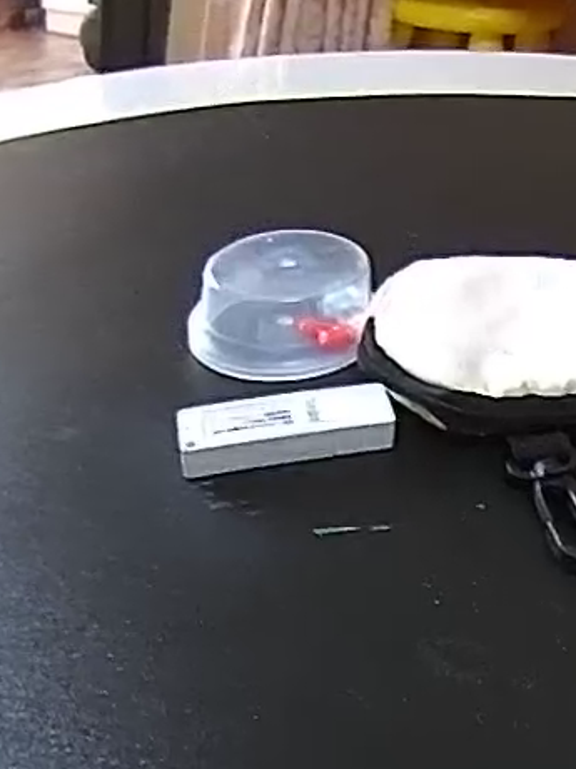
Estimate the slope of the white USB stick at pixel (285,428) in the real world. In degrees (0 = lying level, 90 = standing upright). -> 1°
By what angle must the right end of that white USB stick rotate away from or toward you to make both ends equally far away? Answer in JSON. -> {"turn": "toward", "degrees": 6}
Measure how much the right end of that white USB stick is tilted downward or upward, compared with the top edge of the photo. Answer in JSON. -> {"direction": "up", "degrees": 9}
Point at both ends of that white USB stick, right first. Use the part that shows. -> (393,414) and (178,447)
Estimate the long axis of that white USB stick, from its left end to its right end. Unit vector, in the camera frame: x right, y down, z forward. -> (0.99, -0.11, 0.10)
